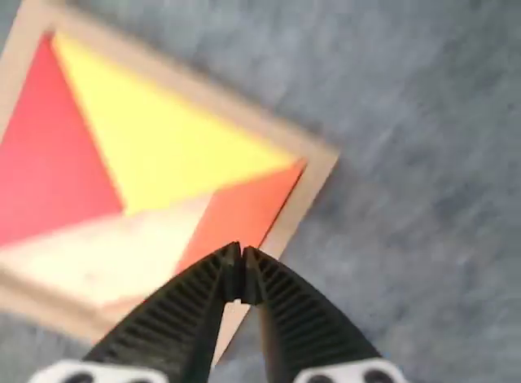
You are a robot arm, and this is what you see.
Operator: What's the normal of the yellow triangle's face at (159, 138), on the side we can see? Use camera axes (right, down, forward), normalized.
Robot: (0.06, 0.21, -0.98)
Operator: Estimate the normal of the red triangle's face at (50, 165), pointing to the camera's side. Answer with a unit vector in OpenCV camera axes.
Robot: (0.02, 0.22, -0.98)
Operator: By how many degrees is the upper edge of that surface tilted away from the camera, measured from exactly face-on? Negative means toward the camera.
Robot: -10
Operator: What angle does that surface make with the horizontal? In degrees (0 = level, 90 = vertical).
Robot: 2°
